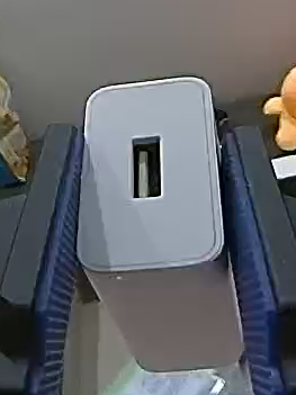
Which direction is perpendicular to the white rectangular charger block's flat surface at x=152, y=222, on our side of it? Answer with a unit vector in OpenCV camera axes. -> [-0.15, -0.51, -0.85]
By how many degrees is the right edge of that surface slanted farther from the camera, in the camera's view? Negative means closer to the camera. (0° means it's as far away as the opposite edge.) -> -10
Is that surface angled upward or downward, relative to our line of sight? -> Up
